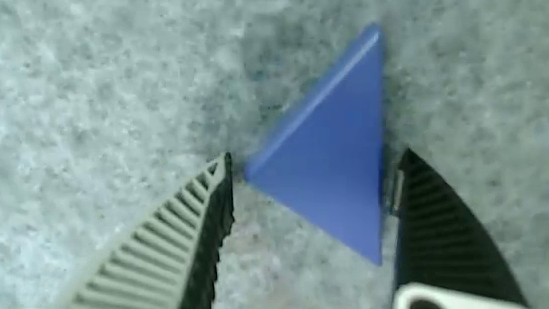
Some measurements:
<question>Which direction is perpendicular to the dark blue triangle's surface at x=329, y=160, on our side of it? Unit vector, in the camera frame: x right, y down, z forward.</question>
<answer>x=0.05, y=0.47, z=-0.88</answer>
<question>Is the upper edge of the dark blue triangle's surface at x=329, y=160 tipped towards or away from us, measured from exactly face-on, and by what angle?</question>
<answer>Towards by 29°.</answer>
